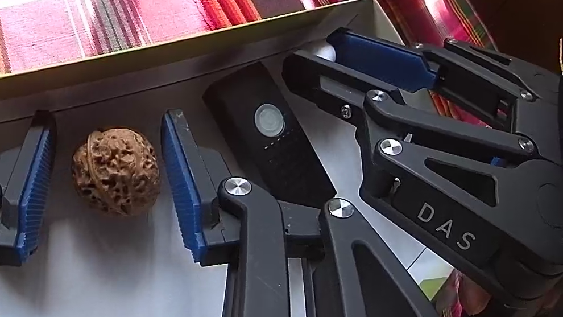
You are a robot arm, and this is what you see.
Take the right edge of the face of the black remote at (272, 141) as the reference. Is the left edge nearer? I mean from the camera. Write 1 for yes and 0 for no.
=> 1
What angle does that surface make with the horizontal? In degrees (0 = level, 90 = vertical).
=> 2 deg
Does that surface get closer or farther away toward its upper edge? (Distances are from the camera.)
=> farther away
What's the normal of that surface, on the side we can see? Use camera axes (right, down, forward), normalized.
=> (0.51, -0.23, -0.83)
